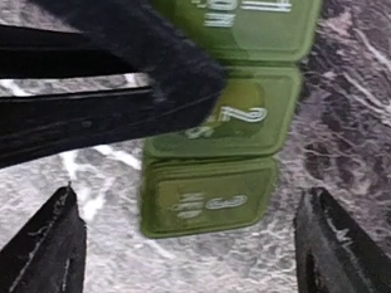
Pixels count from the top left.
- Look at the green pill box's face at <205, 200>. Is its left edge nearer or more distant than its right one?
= Nearer
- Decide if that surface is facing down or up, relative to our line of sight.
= Down
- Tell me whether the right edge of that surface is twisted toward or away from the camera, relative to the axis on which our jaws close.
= Away
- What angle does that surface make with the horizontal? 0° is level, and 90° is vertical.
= 38°
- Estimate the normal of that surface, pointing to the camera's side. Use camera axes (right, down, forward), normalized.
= (0.26, 0.55, -0.79)
